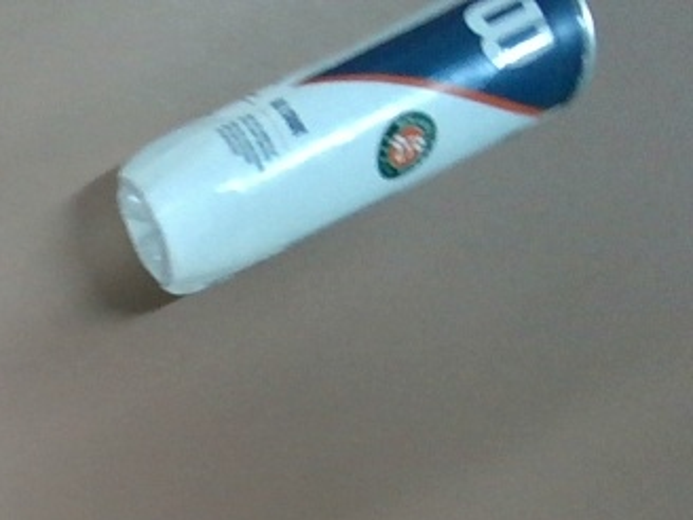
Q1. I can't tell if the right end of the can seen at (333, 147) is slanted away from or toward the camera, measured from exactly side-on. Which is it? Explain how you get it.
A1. Ends: right (593, 24); left (131, 240)
Axis, left to right (right, down, forward): (0.85, -0.36, 0.39)
Result: away

